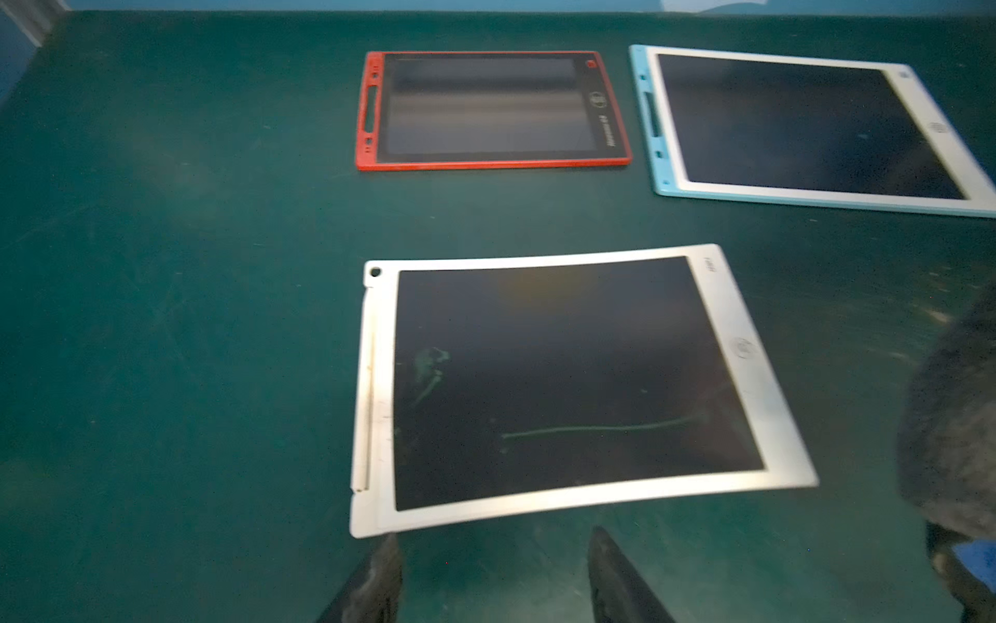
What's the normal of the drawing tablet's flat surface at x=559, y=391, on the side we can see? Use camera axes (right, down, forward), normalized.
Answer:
(0.06, -0.47, -0.88)
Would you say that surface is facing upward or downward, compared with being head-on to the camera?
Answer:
up
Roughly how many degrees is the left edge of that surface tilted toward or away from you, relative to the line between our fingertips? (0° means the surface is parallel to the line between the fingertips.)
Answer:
toward by 3°
